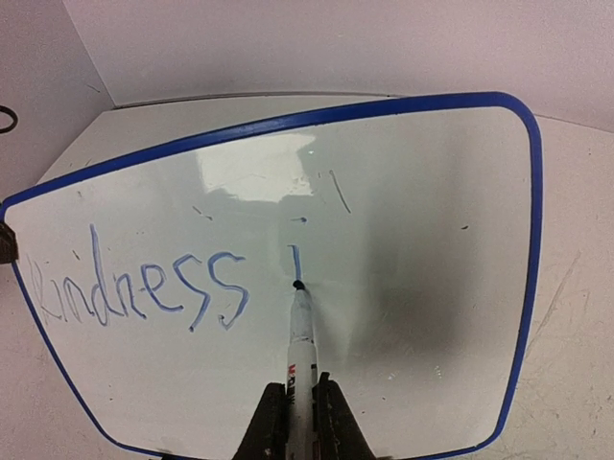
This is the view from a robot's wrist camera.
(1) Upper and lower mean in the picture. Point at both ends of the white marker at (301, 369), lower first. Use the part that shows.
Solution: (300, 459) and (303, 280)
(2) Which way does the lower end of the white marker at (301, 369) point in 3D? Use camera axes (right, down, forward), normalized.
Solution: [0.01, 0.24, -0.97]
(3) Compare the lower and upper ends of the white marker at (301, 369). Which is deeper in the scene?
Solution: Upper.
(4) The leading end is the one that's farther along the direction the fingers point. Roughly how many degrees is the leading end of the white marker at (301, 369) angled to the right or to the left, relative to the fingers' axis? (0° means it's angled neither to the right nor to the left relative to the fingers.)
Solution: Right by 1°.
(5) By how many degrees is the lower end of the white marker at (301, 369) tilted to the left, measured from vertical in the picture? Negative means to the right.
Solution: 1
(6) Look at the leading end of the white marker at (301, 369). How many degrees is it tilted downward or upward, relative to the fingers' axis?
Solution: Down by 12°.
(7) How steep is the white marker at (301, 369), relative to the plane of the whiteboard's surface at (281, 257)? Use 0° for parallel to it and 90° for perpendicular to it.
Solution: 84°.
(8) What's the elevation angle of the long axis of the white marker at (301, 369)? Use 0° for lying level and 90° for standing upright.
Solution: 37°.
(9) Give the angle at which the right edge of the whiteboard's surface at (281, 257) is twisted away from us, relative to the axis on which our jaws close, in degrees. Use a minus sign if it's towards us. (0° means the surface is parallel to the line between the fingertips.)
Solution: -6
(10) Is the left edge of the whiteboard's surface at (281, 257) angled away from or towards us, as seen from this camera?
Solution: Away.
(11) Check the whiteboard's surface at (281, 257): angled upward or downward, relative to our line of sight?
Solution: Down.
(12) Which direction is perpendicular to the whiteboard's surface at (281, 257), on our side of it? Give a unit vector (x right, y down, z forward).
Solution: [-0.08, 0.30, -0.95]
